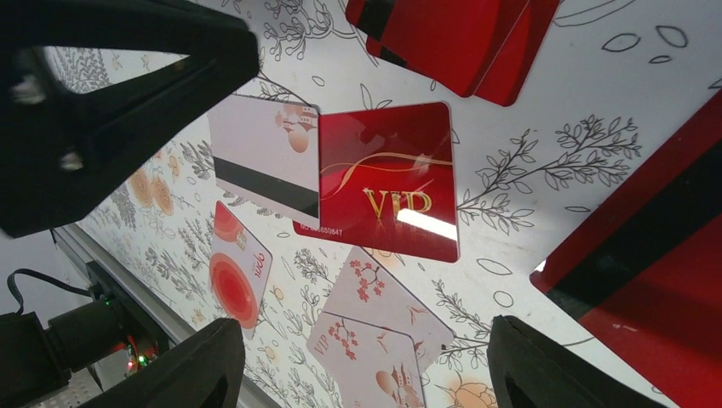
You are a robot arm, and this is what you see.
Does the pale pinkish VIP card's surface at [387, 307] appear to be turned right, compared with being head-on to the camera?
No.
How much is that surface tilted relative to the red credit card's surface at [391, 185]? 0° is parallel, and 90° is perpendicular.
0 degrees.
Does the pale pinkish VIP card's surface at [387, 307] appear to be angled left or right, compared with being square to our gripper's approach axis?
Left.
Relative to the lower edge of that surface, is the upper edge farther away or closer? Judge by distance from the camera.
Closer.
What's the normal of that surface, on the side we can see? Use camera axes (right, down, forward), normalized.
x=-0.63, y=0.28, z=-0.73
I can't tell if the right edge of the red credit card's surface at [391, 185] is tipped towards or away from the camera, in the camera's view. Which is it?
Towards.
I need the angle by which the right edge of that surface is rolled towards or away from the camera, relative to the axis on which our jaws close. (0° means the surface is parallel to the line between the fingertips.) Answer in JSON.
{"direction": "towards", "degrees": 37}
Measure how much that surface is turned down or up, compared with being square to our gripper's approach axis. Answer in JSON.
{"direction": "up", "degrees": 5}
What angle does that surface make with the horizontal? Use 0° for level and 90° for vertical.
0 degrees.
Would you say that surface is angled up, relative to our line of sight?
No.
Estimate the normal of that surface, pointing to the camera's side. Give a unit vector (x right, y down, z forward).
x=-0.63, y=0.28, z=-0.73
